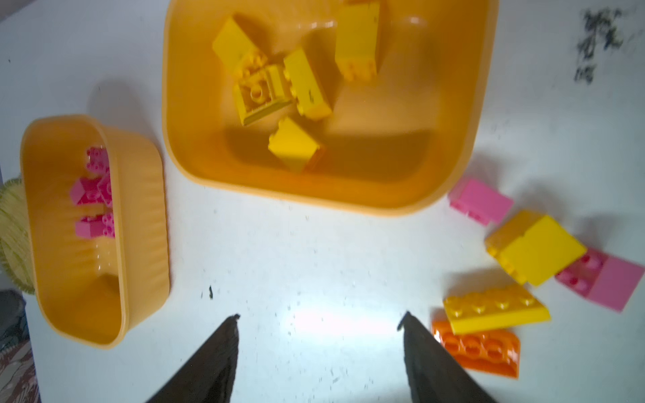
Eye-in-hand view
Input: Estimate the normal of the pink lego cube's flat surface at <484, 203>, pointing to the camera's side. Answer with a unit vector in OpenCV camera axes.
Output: x=-0.29, y=0.14, z=-0.95
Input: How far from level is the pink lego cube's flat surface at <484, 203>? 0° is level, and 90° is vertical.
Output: 2°
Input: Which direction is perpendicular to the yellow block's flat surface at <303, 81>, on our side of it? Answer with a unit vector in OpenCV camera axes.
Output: x=-0.28, y=0.08, z=-0.96
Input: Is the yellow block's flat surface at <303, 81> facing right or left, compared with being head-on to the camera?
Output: left
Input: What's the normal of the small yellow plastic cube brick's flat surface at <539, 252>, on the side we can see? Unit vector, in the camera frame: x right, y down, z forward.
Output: x=-0.31, y=0.13, z=-0.94
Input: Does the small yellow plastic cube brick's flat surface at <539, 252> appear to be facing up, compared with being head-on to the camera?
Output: no
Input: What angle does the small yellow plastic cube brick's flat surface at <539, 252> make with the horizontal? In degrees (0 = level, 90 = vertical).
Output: 2°
